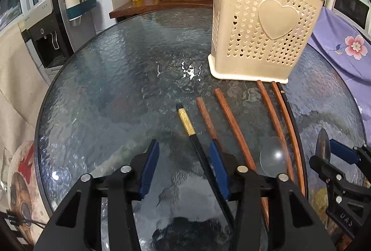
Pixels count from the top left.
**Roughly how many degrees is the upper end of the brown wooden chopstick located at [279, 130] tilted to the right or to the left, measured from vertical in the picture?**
19° to the left.

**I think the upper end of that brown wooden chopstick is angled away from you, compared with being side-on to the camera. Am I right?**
Yes.

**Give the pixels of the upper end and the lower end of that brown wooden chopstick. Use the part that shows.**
[257, 80] and [293, 182]

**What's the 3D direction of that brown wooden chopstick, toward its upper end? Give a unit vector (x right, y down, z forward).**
[-0.02, -0.86, 0.52]

